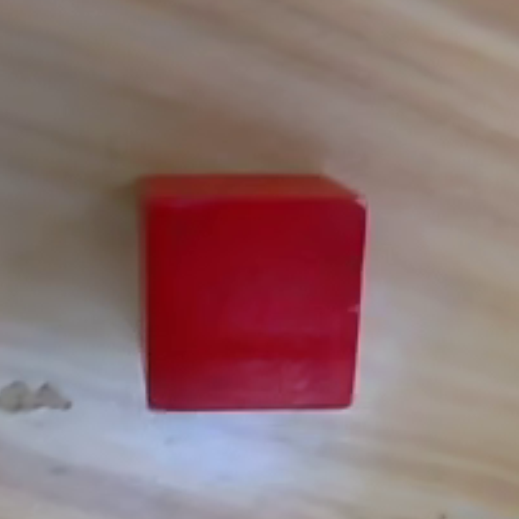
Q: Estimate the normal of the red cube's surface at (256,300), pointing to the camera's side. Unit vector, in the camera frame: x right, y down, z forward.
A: x=0.15, y=0.16, z=-0.98
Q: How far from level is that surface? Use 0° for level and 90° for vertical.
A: 2°
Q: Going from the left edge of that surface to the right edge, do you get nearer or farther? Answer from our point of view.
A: farther
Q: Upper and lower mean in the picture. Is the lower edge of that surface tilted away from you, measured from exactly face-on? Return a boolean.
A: true
